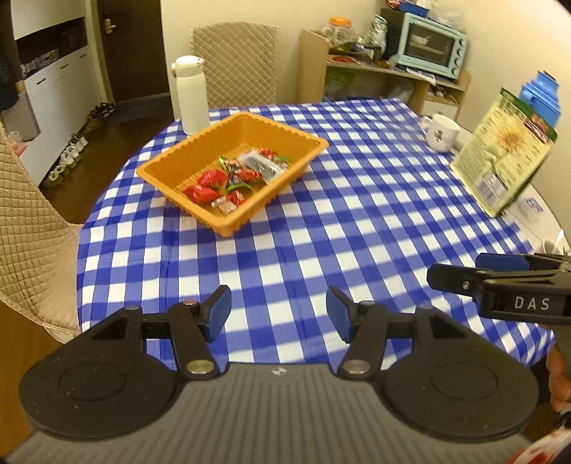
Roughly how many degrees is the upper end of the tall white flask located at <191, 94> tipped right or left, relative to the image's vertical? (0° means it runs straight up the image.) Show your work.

Ends: upper <187, 55>; lower <196, 134>
Result: 7 degrees left.

